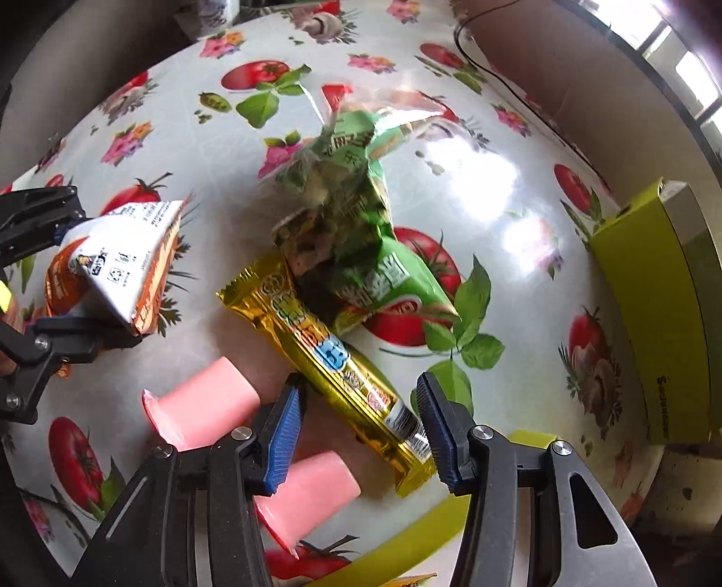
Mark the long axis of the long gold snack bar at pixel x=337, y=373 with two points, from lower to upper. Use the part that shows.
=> x=437, y=470 and x=245, y=268
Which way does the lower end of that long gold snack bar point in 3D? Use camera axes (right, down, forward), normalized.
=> (0.68, 0.72, -0.10)
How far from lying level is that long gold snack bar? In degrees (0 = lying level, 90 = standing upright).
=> 0 degrees
